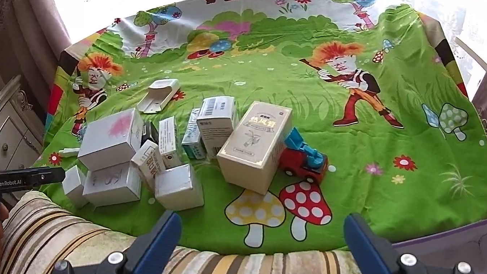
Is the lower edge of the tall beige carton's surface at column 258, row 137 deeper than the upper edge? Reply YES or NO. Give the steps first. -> Normal (right, down, forward): x=-0.12, y=-0.68, z=-0.73
Result: NO
